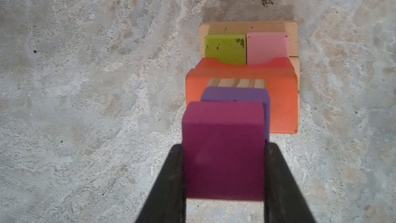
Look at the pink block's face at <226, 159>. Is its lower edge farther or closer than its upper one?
farther

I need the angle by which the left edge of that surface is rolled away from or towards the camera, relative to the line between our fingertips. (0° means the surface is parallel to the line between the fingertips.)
1° away from the camera

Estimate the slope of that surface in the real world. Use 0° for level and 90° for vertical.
11°

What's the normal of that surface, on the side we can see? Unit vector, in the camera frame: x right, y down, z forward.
[-0.12, 0.25, -0.96]

